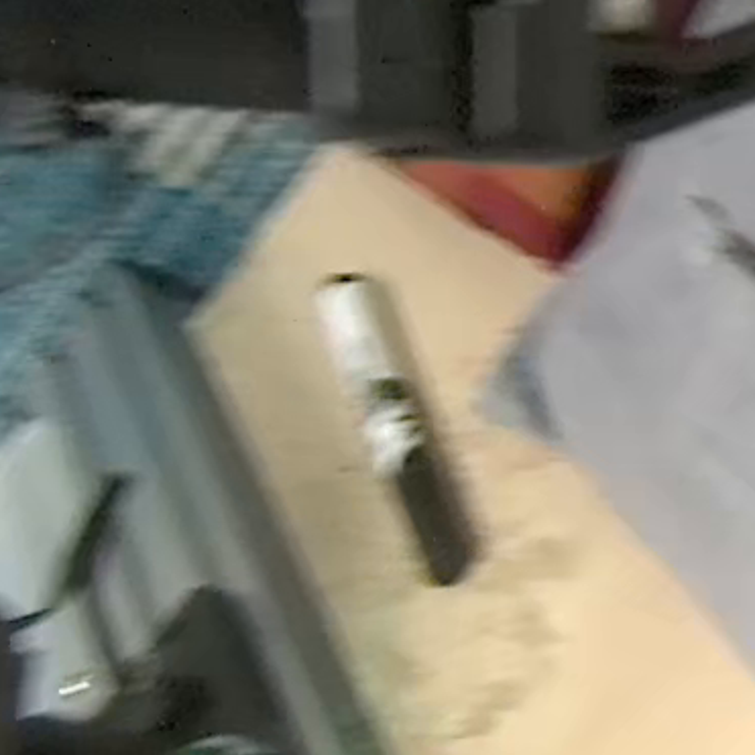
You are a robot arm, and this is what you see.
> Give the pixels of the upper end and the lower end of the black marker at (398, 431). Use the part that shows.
(333, 277) and (461, 579)
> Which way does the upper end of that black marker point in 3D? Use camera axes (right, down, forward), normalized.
[-0.24, -0.59, 0.77]
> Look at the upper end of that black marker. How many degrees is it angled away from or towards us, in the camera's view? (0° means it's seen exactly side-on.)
Away by 49°
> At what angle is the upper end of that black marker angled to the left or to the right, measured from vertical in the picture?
Left by 23°
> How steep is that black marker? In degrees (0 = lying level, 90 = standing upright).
3°
